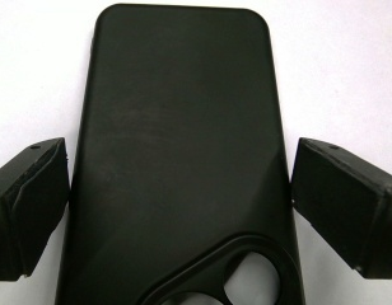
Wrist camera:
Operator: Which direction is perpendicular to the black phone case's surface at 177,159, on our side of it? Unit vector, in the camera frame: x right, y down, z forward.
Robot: x=0.15, y=-0.33, z=-0.93
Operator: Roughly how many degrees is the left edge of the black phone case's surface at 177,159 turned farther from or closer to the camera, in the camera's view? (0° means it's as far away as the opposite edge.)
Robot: closer to the camera by 5°
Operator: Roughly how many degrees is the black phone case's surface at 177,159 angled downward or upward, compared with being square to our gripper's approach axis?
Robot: upward by 37°
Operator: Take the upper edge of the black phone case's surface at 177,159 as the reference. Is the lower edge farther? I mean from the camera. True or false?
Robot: false
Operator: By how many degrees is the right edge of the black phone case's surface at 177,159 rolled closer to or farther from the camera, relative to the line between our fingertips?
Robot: farther from the camera by 2°
